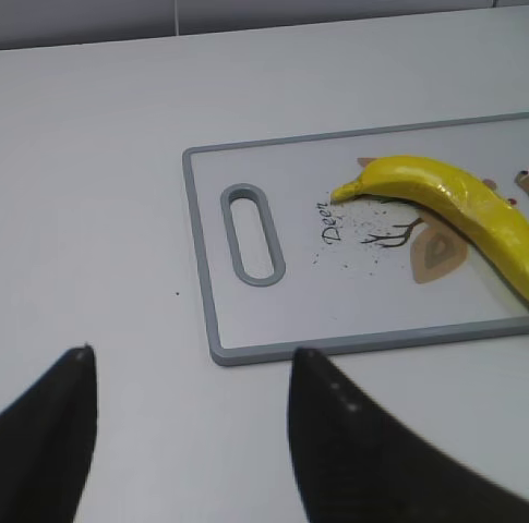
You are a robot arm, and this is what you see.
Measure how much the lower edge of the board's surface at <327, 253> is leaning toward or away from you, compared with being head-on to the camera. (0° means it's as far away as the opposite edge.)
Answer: Toward by 40°.
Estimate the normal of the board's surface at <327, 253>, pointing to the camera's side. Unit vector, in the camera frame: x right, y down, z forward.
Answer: (0.06, -0.62, -0.78)
